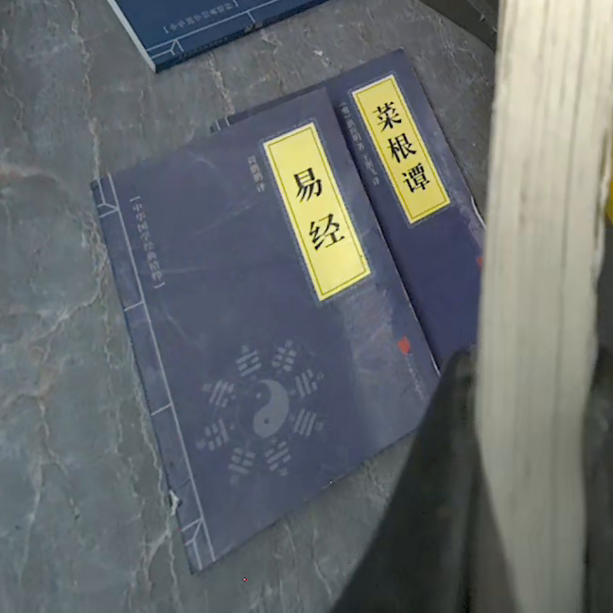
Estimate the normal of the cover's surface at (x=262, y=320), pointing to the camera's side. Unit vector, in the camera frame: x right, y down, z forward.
[0.03, -0.14, -0.99]
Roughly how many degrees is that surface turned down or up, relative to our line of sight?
Up by 7°
